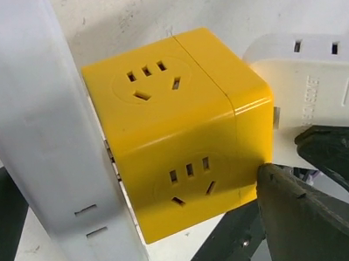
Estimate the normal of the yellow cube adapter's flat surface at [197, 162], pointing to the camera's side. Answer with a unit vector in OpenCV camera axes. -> (0.34, 0.57, -0.75)
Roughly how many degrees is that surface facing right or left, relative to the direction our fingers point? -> right by 19°
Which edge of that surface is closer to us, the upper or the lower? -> upper
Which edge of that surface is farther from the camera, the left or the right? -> right
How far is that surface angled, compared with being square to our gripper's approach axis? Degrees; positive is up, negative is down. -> 15
